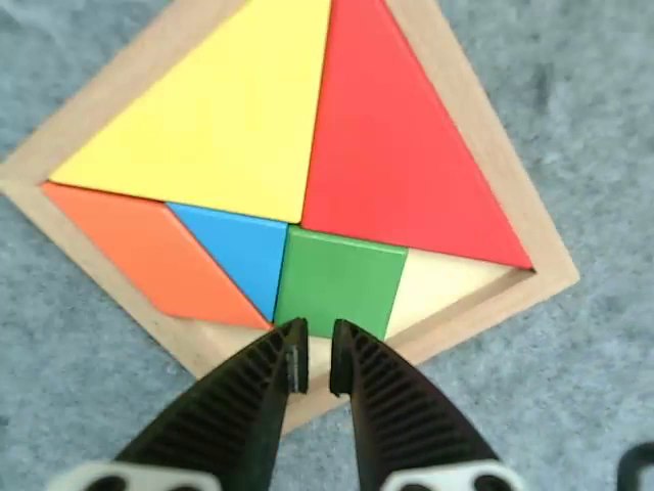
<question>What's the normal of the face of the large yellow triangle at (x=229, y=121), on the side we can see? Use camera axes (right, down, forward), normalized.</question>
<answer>[-0.04, 0.44, -0.90]</answer>
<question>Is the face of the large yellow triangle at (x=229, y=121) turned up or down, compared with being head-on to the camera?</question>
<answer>down</answer>
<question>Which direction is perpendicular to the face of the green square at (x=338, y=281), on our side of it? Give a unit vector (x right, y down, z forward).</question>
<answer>[-0.03, 0.46, -0.89]</answer>
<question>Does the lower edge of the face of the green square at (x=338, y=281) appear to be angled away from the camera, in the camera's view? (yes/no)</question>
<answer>yes</answer>
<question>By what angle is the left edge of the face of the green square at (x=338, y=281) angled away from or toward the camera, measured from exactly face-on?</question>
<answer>0 deg</answer>
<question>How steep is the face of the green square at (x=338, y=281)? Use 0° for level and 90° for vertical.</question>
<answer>1 deg</answer>
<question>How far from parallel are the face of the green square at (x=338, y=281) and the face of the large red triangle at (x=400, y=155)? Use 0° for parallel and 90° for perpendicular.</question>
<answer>1 deg</answer>
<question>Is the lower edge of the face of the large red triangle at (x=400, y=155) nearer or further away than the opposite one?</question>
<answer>further away</answer>
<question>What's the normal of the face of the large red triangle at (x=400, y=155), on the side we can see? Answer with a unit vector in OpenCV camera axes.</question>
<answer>[-0.02, 0.45, -0.89]</answer>
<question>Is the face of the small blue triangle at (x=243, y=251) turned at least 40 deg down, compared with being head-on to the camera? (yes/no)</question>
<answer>no</answer>
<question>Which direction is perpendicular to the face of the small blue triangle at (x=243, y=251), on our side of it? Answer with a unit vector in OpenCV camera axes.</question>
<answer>[-0.02, 0.44, -0.90]</answer>
